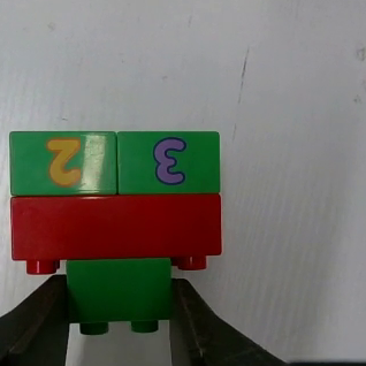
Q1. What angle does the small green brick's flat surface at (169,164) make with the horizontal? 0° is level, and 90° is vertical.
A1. 2 degrees.

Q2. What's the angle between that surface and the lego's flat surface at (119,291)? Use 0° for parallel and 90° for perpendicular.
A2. 1 degree.

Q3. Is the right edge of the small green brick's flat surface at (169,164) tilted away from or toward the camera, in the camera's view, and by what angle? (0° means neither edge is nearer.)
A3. 11 degrees away.

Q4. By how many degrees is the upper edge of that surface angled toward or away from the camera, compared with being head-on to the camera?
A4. 8 degrees away.

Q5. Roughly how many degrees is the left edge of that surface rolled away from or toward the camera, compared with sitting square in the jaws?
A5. 7 degrees toward.

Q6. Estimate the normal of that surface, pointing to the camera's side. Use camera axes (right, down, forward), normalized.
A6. [0.22, -0.09, -0.97]

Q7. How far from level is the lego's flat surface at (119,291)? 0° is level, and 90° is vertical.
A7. 1 degree.

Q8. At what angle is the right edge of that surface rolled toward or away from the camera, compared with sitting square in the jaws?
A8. 6 degrees away.

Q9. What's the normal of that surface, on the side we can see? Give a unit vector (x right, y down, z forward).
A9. [0.20, -0.09, -0.98]

